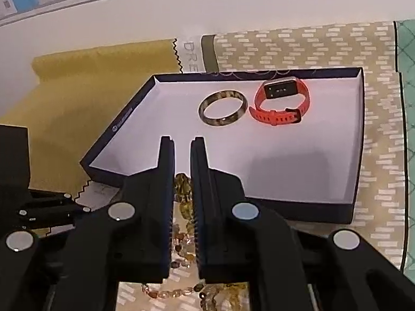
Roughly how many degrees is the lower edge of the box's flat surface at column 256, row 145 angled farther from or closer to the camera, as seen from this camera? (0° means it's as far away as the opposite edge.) closer to the camera by 43 degrees
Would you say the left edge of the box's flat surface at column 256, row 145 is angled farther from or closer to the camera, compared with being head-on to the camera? farther from the camera
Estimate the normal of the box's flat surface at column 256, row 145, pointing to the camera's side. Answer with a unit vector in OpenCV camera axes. (-0.28, -0.66, -0.70)
